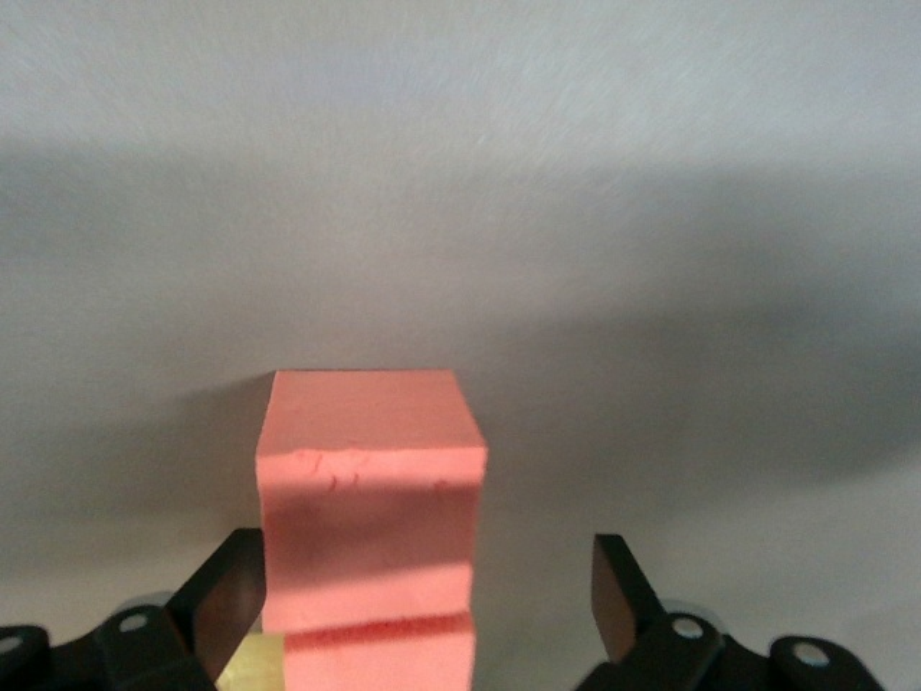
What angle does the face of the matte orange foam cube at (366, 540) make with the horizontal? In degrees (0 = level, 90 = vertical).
1 degree.
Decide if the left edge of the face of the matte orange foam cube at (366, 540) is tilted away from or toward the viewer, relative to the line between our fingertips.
Toward.
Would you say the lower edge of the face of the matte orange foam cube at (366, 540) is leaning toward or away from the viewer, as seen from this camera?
Away.
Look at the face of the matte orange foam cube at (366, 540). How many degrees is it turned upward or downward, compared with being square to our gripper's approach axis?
Down by 17 degrees.
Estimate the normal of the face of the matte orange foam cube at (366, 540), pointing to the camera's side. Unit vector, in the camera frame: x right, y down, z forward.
x=0.20, y=0.36, z=-0.91
